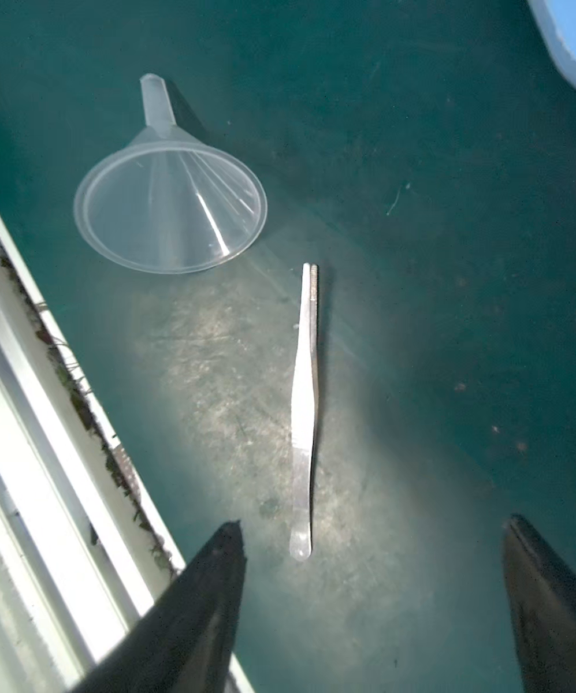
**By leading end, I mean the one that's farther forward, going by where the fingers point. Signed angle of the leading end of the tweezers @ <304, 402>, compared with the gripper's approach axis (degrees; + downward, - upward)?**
-63

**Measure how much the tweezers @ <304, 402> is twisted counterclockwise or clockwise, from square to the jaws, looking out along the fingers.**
clockwise by 3°

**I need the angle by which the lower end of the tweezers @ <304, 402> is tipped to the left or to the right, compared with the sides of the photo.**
to the left by 2°

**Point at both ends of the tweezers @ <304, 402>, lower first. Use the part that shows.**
<298, 560> and <310, 263>

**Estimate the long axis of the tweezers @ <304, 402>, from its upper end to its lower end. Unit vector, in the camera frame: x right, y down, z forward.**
[-0.04, 1.00, 0.06]

